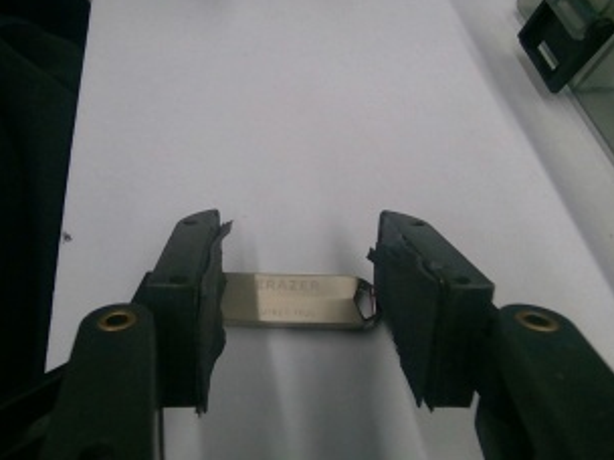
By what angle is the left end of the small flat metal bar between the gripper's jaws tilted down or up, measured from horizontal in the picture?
2 degrees up.
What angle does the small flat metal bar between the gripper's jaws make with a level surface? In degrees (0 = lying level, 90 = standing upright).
2 degrees.
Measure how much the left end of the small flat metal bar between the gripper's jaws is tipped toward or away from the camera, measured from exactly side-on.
2 degrees toward.
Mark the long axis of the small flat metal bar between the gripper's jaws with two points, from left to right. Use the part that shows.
(222, 297) and (374, 304)
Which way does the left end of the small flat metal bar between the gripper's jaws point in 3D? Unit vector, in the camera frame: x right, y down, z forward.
[-1.00, -0.03, -0.05]
